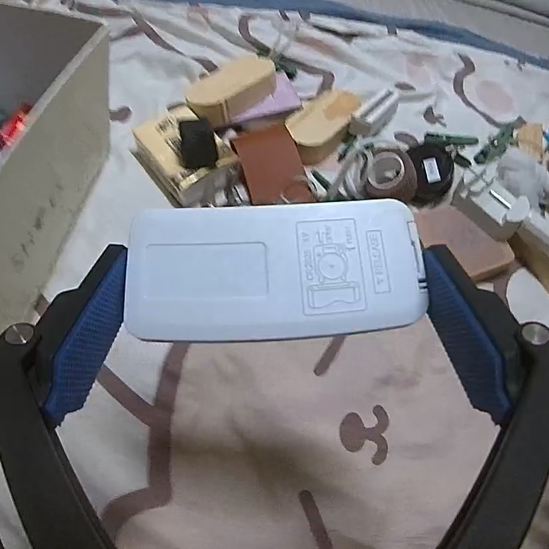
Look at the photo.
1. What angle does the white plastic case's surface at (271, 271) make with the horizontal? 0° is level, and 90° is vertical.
17 degrees
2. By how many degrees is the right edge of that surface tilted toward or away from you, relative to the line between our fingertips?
0 degrees
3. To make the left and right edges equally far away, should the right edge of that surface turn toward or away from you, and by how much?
Turn it 1 degree toward me
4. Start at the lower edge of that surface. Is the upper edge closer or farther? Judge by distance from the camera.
Farther
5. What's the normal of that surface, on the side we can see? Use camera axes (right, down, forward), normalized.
x=0.02, y=-0.24, z=-0.97
